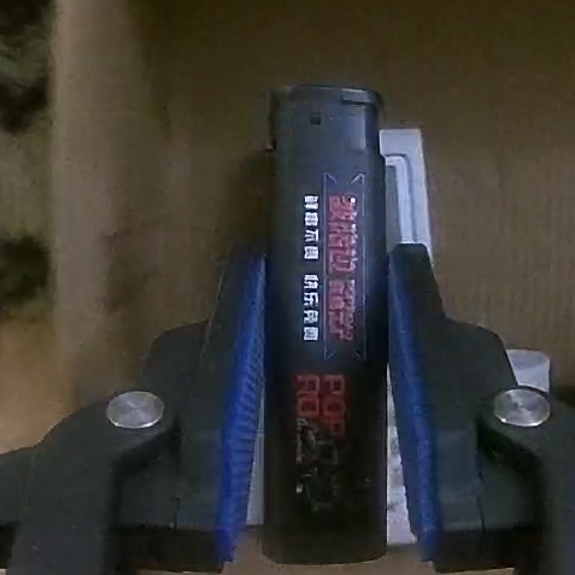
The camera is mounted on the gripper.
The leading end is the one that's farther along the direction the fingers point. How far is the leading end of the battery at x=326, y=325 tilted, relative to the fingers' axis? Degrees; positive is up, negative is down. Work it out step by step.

Ends: upper x=330, y=85; lower x=322, y=563
Axis, lower to upper (right, down, forward): [0.03, -1.00, 0.06]
Fingers: [0.04, -0.53, 0.85]
Result: 54

